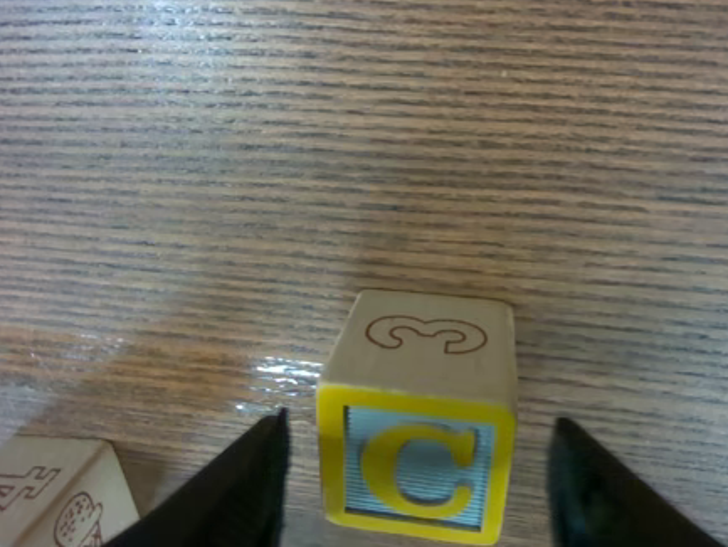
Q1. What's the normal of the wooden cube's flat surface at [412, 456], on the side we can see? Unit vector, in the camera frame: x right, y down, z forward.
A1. x=-0.22, y=0.44, z=-0.87

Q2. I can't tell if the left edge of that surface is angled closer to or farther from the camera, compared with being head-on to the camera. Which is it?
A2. farther from the camera

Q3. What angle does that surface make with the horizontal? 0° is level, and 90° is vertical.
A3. 0°

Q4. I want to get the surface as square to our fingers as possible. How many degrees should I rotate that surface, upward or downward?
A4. turn it 2° downward

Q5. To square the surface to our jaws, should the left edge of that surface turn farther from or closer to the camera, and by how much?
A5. turn it 7° closer to the camera

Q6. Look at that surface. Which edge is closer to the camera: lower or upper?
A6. the upper edge

